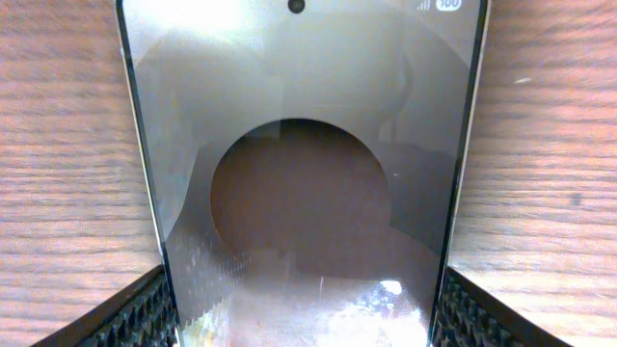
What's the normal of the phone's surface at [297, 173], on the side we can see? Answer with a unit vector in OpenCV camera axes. [-0.02, 0.36, -0.93]
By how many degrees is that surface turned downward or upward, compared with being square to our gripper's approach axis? upward by 5°
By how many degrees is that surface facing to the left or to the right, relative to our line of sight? to the left by 3°
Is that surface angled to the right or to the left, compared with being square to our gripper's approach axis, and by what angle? to the left by 1°
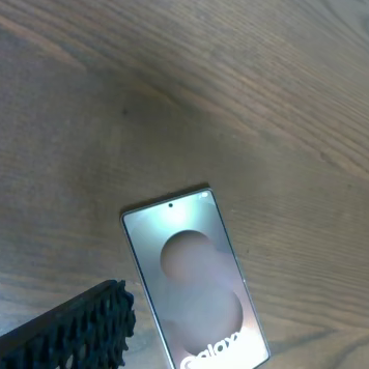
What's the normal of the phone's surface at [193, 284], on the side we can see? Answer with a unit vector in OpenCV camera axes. [0.22, -0.17, -0.96]
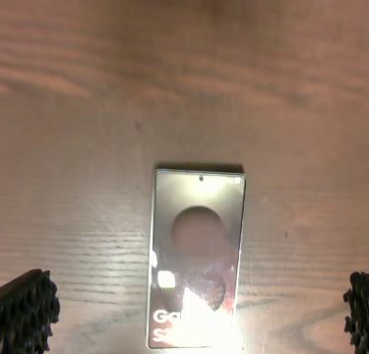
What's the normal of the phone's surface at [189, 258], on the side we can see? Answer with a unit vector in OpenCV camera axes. [-0.02, 0.19, -0.98]
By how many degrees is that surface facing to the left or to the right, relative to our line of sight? 0°
